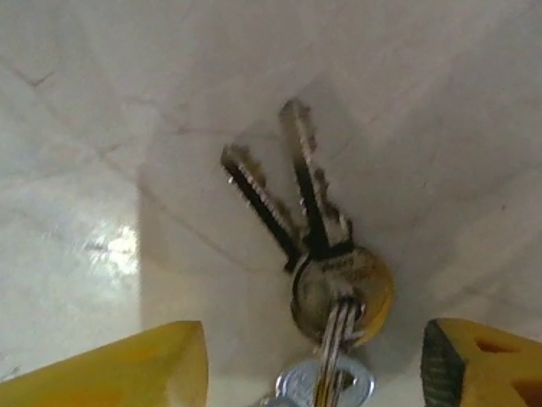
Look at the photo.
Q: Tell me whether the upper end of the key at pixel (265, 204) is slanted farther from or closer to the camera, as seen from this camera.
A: Closer.
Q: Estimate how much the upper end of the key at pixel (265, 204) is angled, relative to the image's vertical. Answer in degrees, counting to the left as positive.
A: 34
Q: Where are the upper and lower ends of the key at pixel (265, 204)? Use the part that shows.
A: (227, 146) and (304, 262)
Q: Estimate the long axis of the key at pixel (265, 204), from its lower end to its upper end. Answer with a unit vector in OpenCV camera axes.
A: [-0.54, -0.81, -0.24]
